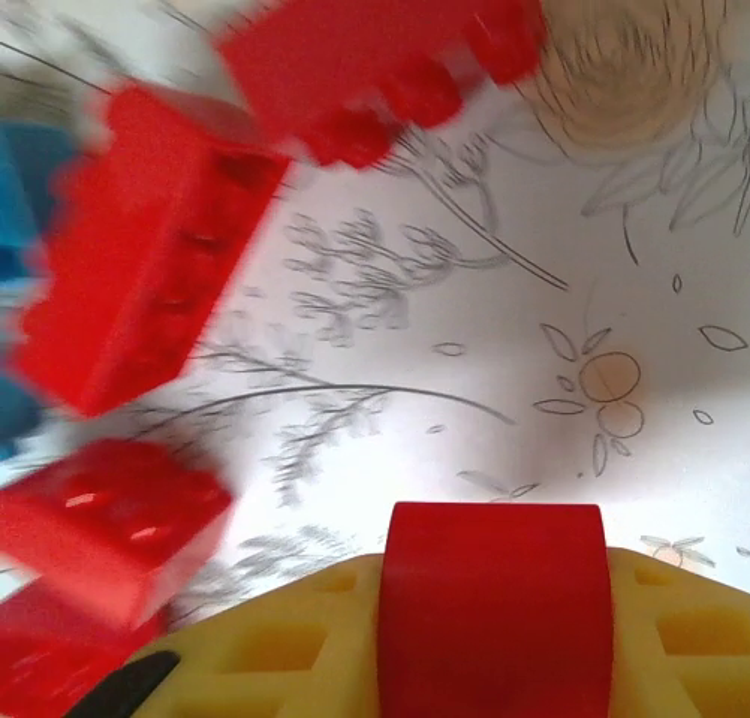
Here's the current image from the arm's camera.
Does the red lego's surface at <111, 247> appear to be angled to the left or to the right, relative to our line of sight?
Left.

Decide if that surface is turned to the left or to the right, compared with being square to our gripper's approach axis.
Left.

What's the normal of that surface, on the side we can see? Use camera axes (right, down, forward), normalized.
(-0.37, 0.25, -0.90)

